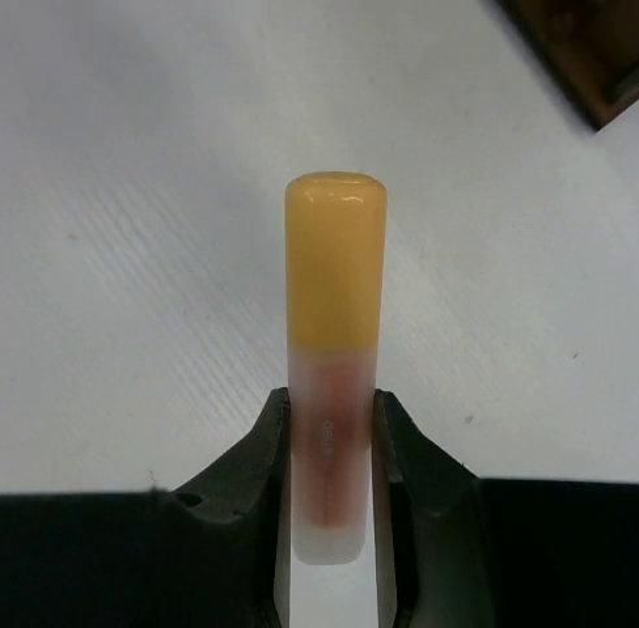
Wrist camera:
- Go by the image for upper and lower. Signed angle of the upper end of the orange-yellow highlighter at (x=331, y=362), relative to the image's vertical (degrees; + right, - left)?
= 1
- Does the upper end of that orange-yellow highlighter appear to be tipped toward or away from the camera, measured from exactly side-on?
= toward
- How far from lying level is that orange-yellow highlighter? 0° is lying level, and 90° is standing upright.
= 15°
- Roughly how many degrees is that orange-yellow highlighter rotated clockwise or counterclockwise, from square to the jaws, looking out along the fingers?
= 2° clockwise
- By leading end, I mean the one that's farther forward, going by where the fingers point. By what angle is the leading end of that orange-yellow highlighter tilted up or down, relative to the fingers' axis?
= 62° up
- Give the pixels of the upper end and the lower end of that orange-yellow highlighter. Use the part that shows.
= (x=335, y=172) and (x=327, y=563)
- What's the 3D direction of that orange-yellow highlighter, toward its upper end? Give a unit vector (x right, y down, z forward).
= [0.01, -0.94, -0.34]
